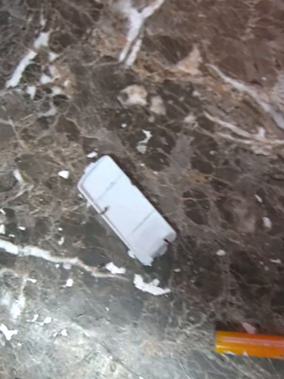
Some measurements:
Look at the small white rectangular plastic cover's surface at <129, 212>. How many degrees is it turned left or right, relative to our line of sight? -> Left by 12°
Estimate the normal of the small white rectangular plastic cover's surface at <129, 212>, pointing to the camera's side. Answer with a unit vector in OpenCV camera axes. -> (-0.16, -0.11, -0.98)
